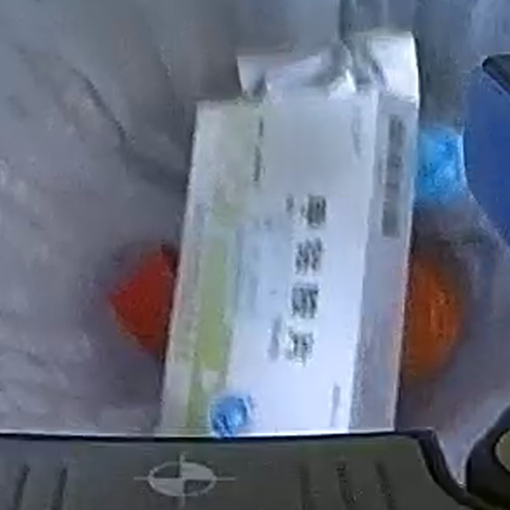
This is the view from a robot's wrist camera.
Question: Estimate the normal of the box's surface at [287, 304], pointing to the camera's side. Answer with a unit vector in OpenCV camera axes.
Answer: [-0.15, -0.33, -0.93]

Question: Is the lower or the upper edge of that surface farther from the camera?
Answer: The upper edge

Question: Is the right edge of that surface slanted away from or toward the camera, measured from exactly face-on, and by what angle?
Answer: 8° toward the camera

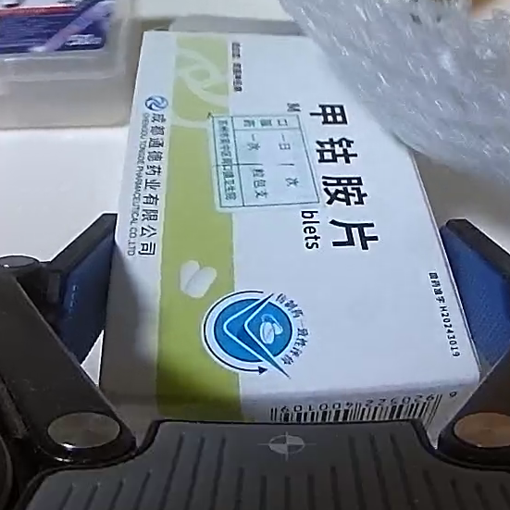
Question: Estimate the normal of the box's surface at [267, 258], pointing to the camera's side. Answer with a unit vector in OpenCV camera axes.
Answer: [0.04, -0.66, -0.75]

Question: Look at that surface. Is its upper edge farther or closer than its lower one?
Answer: Farther

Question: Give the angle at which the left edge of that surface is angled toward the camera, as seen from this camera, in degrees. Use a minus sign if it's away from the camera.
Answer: 4

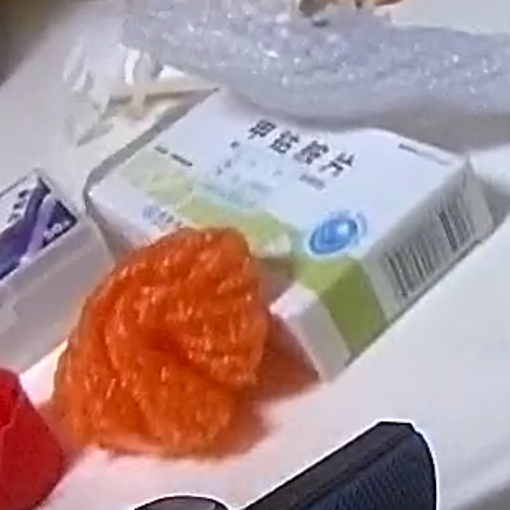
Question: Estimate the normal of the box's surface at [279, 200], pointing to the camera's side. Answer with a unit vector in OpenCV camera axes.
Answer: [-0.38, -0.73, -0.57]

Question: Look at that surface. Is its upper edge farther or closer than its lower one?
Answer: Farther

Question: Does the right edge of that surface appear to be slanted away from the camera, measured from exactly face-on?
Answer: No

